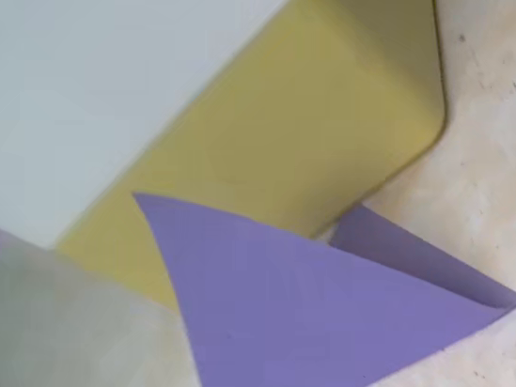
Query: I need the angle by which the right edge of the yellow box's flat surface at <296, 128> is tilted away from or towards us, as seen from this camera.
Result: Towards by 6°
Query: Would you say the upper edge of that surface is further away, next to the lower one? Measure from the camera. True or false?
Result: False
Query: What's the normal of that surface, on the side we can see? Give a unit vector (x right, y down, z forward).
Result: x=-0.08, y=0.75, z=-0.66
